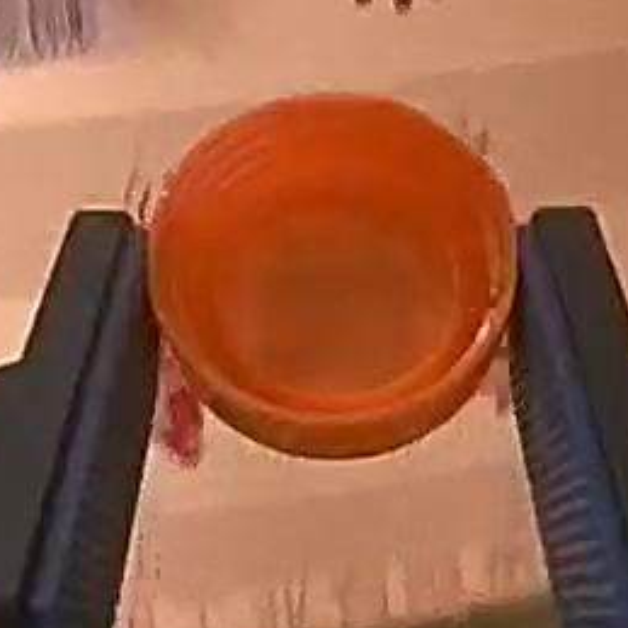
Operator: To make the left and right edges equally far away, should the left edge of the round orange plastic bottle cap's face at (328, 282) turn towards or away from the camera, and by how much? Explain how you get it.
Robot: Normal (right, down, forward): [0.06, -0.10, -0.99]
Result: turn it away from the camera by 4°
